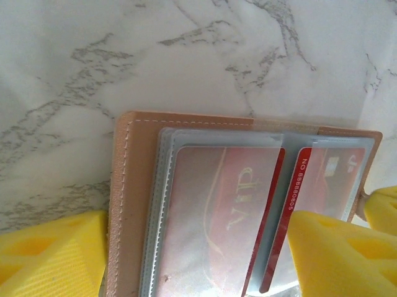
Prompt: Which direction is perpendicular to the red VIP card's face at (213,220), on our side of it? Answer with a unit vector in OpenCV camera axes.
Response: (0.46, 0.31, -0.83)

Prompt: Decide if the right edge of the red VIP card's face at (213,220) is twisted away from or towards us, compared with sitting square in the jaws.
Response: away

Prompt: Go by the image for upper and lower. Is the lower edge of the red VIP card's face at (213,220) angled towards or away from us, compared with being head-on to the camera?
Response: away

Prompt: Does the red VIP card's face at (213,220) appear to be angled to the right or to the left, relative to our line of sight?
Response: right

